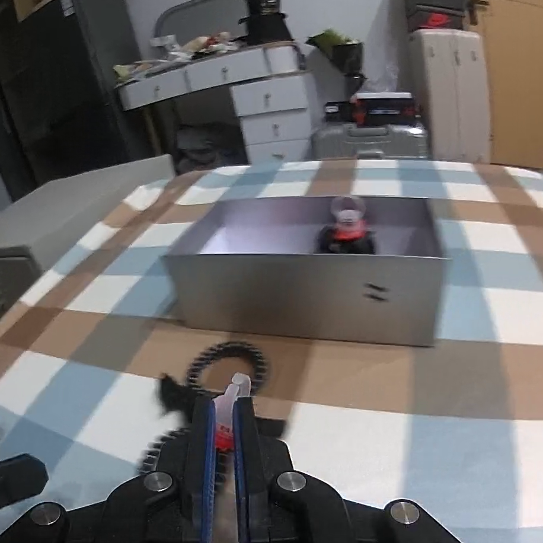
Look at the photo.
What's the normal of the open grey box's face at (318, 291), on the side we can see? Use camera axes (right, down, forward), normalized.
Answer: (-0.27, 0.53, -0.80)
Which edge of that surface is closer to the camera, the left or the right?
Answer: right
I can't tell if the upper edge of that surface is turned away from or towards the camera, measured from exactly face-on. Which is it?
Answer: towards
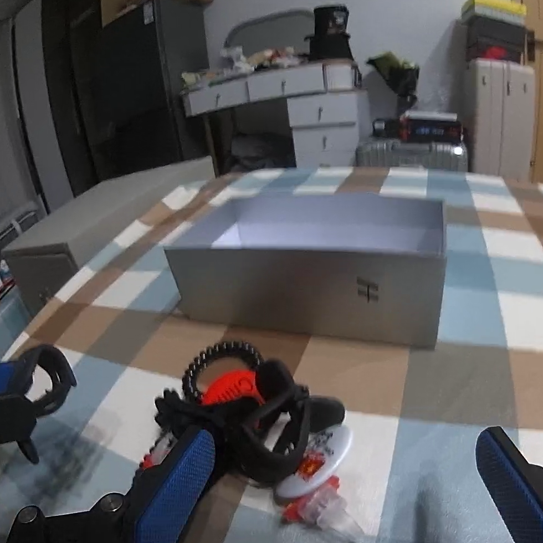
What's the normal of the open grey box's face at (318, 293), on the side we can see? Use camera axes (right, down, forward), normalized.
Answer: (-0.39, 0.51, -0.77)
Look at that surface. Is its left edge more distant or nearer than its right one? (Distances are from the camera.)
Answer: more distant
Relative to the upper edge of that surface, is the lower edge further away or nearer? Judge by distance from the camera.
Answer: further away
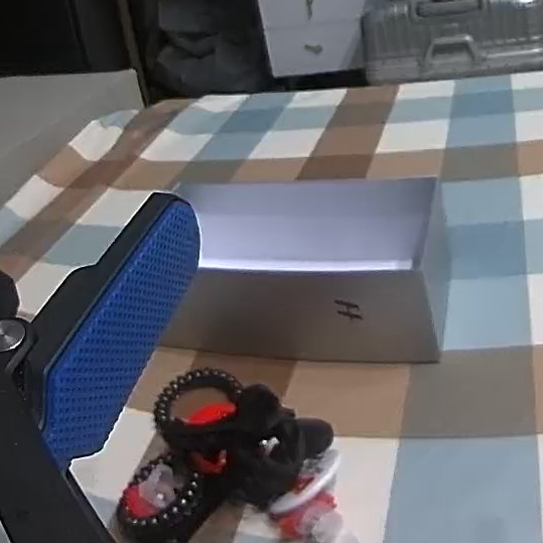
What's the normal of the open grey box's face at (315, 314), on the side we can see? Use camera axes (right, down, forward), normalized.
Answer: (-0.31, 0.59, -0.74)
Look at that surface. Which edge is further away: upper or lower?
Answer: lower
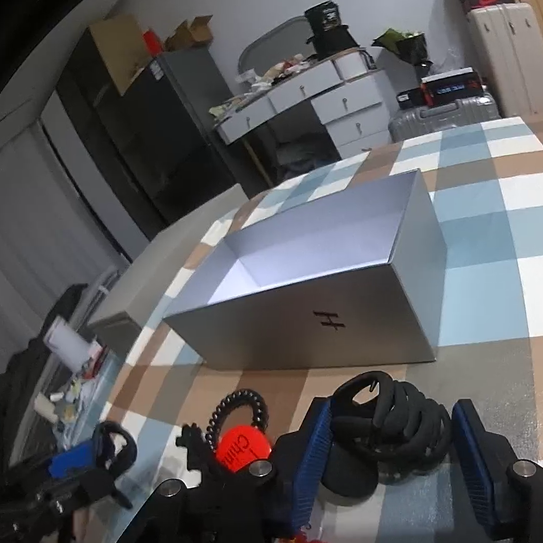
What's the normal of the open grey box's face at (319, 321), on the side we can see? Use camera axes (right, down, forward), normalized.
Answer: (-0.42, 0.64, -0.65)
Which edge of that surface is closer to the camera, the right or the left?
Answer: right
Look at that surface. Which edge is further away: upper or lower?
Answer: lower
